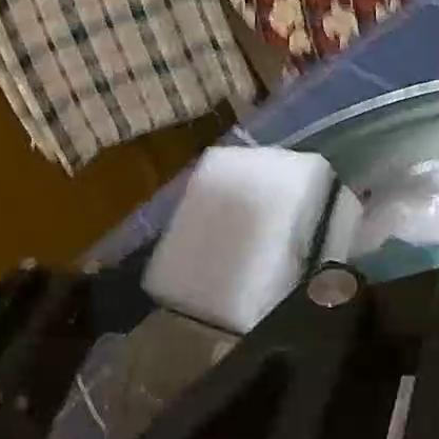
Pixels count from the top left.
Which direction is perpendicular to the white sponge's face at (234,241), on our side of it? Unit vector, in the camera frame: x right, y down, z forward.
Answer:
x=-0.61, y=-0.52, z=-0.59
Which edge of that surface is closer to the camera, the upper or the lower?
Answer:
lower
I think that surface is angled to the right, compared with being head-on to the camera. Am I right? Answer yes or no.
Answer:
no
